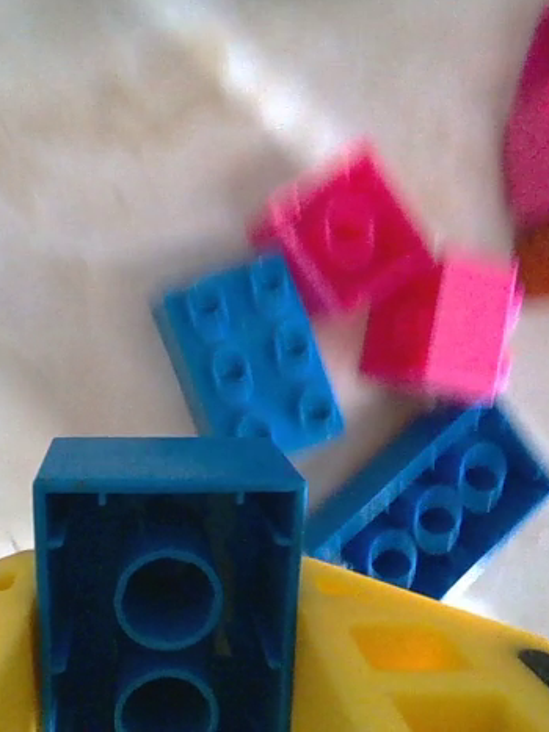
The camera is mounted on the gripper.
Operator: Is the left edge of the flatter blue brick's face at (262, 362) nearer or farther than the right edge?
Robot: nearer
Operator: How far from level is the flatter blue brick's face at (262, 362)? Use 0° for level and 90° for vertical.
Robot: 2°
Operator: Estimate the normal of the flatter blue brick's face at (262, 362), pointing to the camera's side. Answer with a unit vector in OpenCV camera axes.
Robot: (0.31, -0.02, -0.95)
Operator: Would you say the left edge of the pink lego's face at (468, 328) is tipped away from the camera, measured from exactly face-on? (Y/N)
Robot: N
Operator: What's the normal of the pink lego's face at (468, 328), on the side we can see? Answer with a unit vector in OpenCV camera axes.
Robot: (0.32, -0.03, -0.95)
